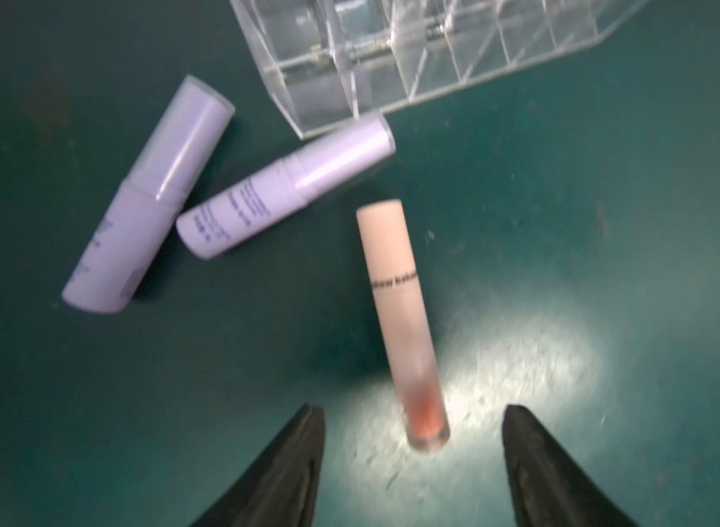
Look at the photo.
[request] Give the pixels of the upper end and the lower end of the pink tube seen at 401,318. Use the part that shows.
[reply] 375,203 and 432,450
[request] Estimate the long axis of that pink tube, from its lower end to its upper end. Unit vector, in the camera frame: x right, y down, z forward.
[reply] x=-0.24, y=-0.97, z=-0.06
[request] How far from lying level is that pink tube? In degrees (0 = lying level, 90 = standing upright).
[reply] 0°
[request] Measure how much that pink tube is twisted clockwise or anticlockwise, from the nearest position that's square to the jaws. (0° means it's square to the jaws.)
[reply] anticlockwise by 14°
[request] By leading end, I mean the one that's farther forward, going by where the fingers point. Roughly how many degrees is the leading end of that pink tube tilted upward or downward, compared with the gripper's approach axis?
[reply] up by 68°
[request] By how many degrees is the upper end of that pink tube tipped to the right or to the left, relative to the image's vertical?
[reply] left by 13°
